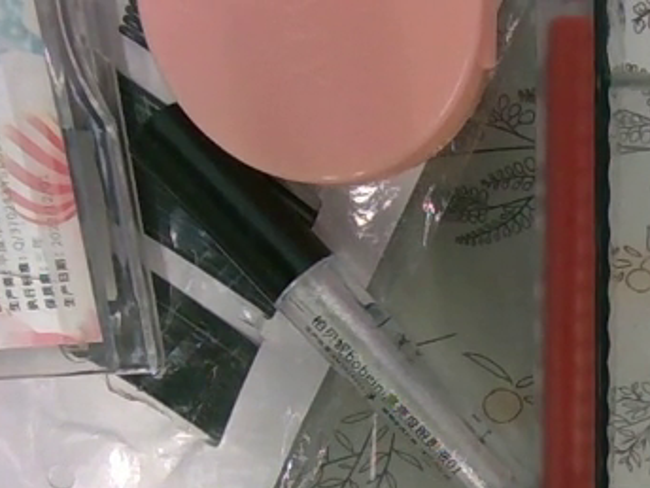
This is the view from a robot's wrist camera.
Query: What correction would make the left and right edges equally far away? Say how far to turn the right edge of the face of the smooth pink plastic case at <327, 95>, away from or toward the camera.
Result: turn it away from the camera by 19 deg
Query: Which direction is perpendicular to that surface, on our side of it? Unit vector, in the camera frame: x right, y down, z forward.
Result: x=-0.34, y=0.01, z=-0.94
